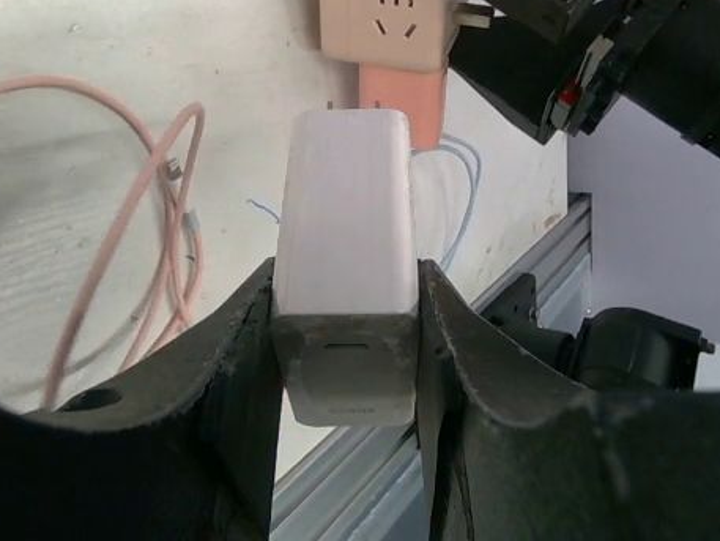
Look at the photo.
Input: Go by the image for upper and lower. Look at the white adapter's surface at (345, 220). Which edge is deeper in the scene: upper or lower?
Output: the upper edge
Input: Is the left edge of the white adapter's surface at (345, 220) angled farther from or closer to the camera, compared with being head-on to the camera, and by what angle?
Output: farther from the camera by 6°
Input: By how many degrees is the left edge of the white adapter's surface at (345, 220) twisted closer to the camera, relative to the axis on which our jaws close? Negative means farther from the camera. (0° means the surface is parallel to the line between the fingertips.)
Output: -3
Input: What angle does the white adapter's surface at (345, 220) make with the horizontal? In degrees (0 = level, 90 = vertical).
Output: 68°
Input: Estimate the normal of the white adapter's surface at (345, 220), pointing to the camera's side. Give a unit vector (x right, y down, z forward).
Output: [-0.08, -0.47, -0.88]
